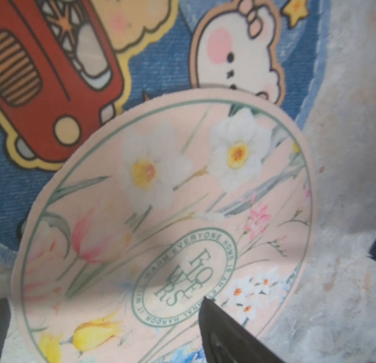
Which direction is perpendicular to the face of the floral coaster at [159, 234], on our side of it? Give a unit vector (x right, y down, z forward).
(0.55, 0.29, -0.78)
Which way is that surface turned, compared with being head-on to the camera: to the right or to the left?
to the right
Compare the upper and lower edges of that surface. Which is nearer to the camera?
the upper edge
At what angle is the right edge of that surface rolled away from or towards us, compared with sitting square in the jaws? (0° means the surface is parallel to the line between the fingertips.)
13° away from us
